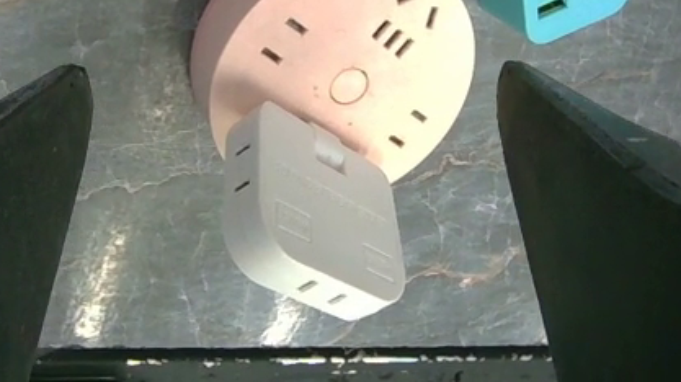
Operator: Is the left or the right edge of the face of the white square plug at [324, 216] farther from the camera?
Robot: Right
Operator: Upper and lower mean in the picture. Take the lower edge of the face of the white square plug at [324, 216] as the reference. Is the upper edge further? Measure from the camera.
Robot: Yes
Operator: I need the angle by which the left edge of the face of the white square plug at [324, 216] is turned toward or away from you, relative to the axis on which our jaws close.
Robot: 44° toward
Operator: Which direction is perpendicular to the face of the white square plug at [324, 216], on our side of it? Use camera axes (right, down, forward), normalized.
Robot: [0.72, -0.41, -0.55]
